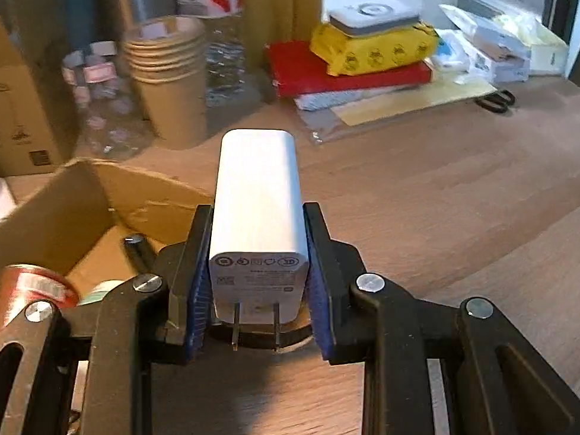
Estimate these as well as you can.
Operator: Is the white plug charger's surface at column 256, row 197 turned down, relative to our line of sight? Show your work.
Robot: Normal (right, down, forward): x=0.06, y=-0.65, z=-0.76
Result: No
